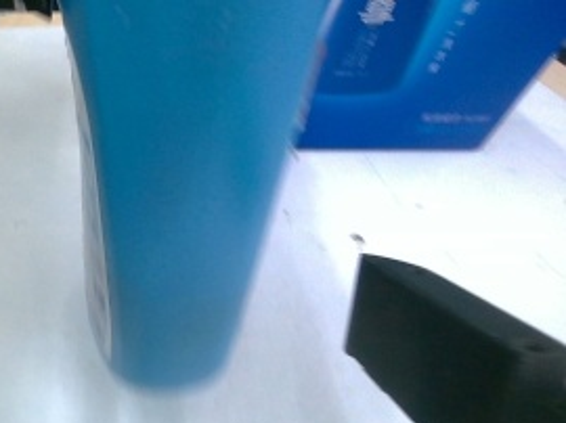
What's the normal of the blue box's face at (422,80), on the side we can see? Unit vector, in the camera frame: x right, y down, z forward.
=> (0.28, 0.69, -0.66)
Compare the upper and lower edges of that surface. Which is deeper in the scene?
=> lower
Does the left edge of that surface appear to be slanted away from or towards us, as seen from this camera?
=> towards
